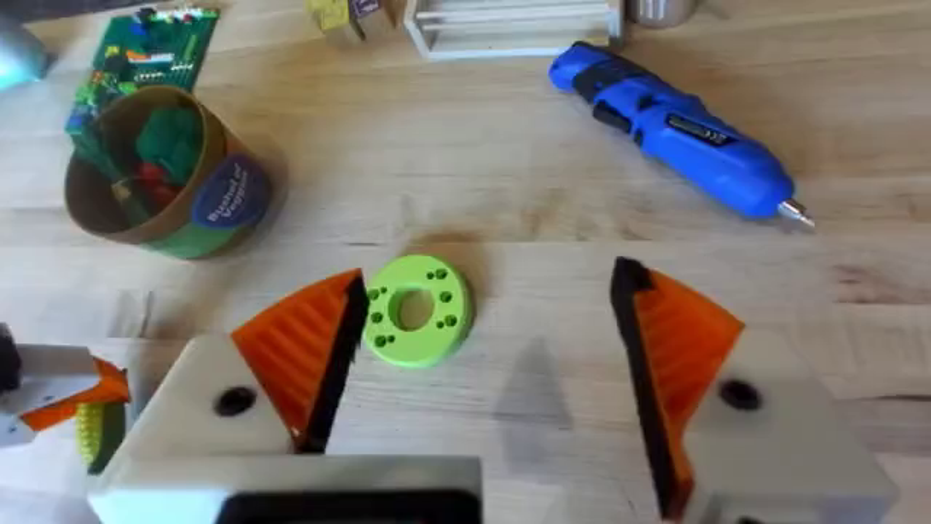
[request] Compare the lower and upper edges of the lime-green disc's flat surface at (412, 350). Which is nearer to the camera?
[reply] Lower.
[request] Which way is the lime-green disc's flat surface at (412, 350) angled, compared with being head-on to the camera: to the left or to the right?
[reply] Left.
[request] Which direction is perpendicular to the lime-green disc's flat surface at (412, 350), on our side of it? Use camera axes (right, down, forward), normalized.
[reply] (-0.26, -0.35, -0.90)
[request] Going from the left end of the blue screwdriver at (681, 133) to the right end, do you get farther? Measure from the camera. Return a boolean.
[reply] False
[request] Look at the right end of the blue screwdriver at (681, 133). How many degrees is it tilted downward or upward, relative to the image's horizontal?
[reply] Down by 35 deg.
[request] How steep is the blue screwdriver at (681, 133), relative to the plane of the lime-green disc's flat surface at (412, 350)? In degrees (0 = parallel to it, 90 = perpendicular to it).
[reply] 0 deg.
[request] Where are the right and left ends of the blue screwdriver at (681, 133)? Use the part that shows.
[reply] (812, 226) and (562, 49)
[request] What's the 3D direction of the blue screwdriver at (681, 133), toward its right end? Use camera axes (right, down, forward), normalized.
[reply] (0.61, 0.66, -0.43)
